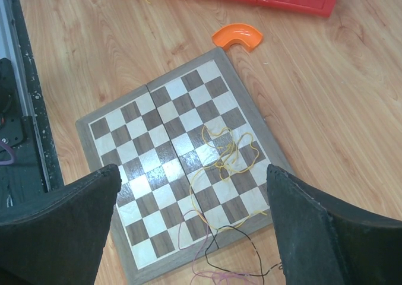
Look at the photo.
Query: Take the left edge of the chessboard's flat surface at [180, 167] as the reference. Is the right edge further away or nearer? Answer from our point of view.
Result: nearer
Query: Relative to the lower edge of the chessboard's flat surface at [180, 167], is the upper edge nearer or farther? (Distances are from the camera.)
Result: farther
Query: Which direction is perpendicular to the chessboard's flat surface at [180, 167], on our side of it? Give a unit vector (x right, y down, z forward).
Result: x=-0.17, y=-0.23, z=-0.96
